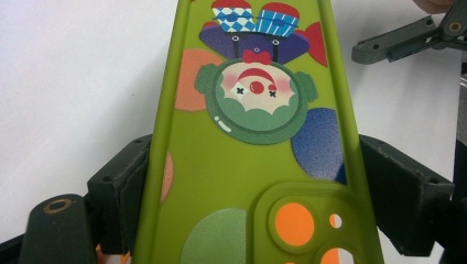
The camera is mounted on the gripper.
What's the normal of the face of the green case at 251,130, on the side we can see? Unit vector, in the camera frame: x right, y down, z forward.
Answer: x=0.06, y=-0.38, z=-0.92
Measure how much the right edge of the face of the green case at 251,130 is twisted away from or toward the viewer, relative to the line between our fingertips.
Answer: 3° away from the viewer
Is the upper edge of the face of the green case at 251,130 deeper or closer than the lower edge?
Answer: Deeper
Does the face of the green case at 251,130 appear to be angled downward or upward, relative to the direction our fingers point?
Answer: Upward
